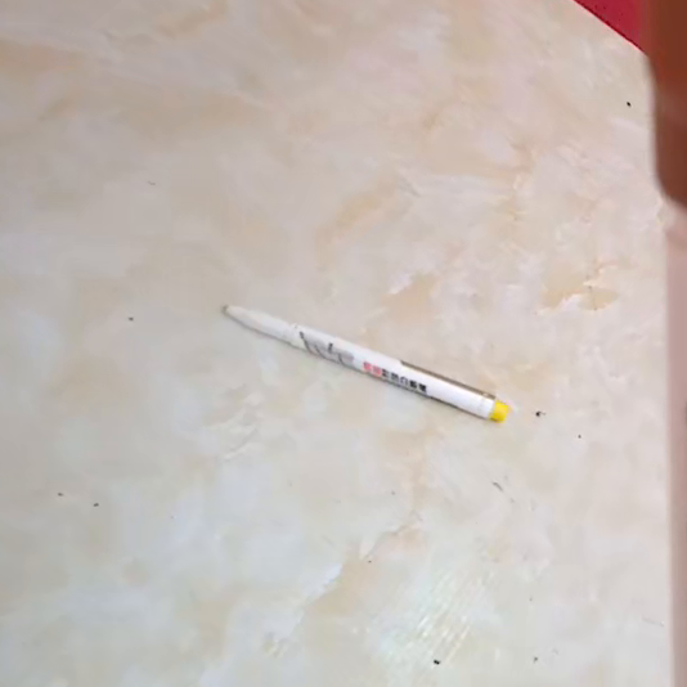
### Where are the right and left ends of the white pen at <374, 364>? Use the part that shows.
<509, 414> and <224, 309>

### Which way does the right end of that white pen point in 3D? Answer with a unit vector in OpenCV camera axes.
[0.93, 0.36, -0.10]

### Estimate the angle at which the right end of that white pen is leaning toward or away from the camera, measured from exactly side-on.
toward by 4 deg

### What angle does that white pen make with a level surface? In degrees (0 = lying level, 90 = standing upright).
1 deg

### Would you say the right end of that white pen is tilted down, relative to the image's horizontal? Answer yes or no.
yes

